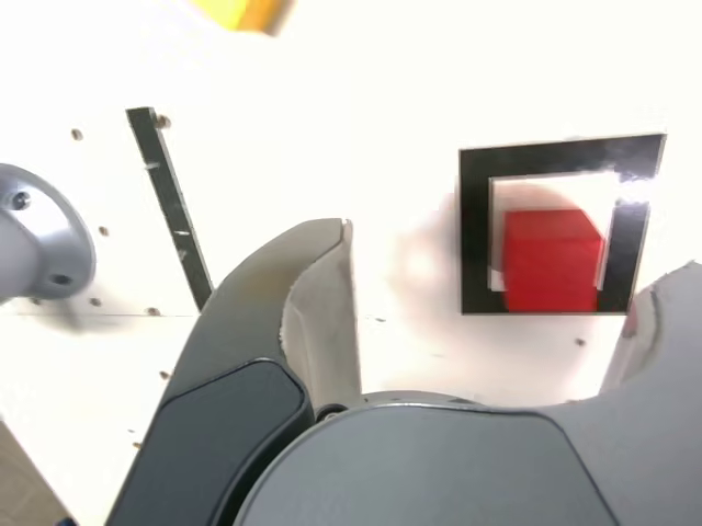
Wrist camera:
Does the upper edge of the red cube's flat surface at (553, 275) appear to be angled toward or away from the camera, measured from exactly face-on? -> toward the camera
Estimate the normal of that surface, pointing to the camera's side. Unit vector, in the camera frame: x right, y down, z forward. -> x=-0.19, y=0.43, z=-0.88
